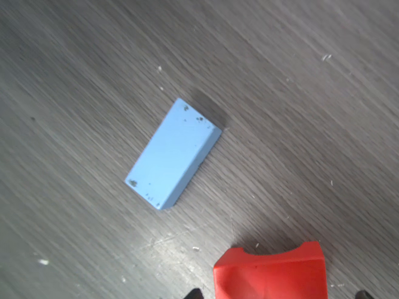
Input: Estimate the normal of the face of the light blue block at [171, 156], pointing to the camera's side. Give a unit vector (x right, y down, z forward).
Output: (-0.43, -0.12, -0.89)
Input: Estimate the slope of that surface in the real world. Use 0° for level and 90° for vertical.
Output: 0°
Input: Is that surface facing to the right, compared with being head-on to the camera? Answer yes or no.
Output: no
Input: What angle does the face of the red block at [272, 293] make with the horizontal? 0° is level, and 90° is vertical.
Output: 1°
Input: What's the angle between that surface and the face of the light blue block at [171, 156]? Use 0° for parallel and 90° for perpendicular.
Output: 1°
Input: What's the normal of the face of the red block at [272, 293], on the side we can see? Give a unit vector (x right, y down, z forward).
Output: (-0.42, -0.12, -0.90)
